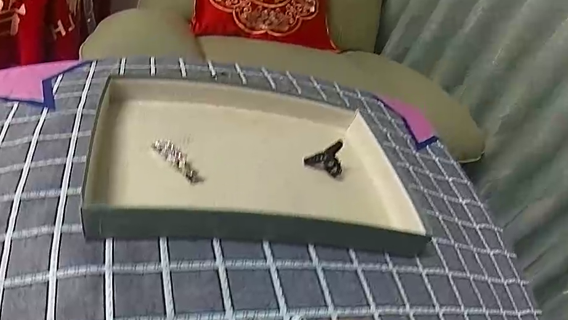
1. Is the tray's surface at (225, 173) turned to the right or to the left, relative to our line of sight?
To the right.
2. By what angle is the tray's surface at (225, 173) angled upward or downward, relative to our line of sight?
51° upward.
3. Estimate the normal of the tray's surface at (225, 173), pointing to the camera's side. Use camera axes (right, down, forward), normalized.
[0.34, -0.77, -0.54]
